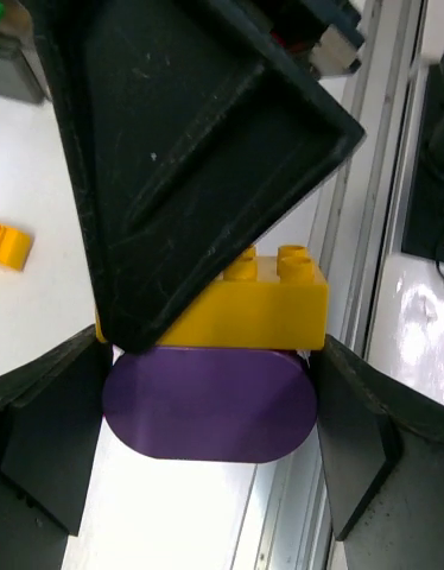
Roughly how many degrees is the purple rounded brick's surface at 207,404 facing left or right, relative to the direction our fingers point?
4 degrees left

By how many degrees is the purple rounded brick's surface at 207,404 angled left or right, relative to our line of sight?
7 degrees left

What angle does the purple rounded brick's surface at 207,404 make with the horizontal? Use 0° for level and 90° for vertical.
31 degrees

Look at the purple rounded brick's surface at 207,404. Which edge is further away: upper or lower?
the lower edge

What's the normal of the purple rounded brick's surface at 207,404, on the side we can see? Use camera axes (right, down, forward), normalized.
(-0.08, 0.25, -0.97)

